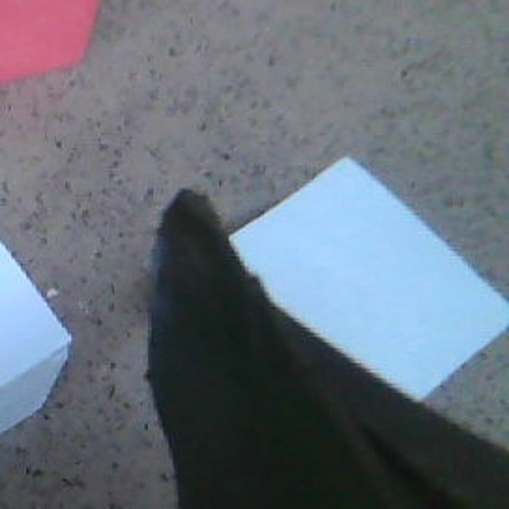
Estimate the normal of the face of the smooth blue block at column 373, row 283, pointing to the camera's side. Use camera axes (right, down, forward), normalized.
[0.19, -0.52, -0.83]
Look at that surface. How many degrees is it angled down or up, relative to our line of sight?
up by 32 deg
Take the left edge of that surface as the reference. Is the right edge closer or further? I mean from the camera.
further
